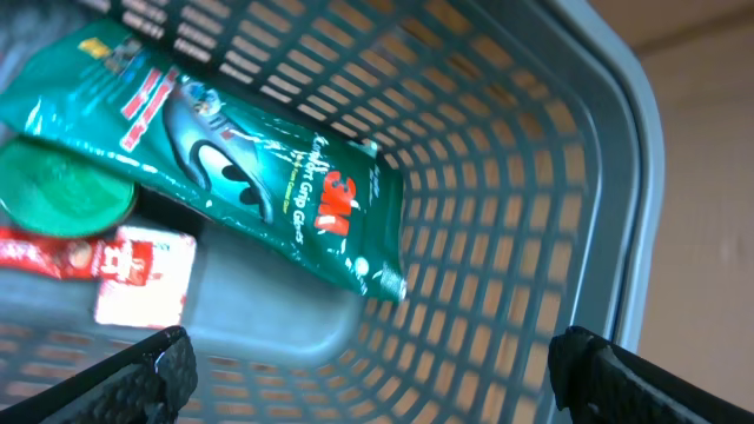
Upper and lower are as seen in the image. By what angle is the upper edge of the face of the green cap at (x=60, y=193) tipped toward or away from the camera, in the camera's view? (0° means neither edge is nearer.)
4 degrees away.
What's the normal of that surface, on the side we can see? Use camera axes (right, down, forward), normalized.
(0.52, -0.03, -0.85)
